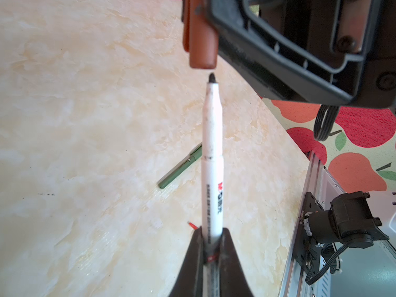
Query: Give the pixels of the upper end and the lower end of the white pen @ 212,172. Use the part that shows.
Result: 212,73 and 211,296
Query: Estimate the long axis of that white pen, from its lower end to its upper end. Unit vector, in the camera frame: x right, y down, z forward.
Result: (-0.01, -0.98, -0.20)
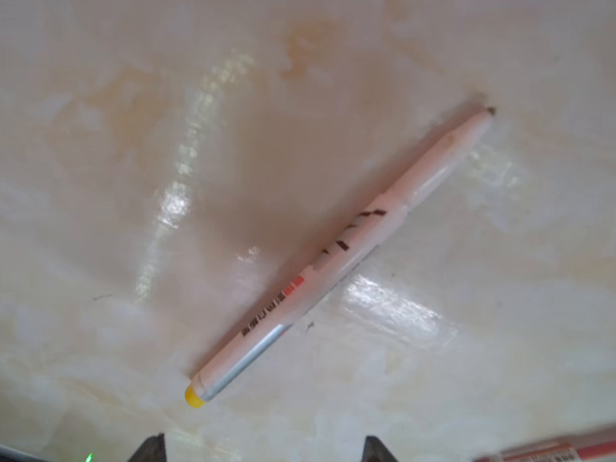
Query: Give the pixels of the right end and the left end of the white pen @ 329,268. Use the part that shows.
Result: 495,110 and 187,402
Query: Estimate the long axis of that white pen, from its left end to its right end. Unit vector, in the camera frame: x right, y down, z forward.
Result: (0.70, -0.68, -0.21)
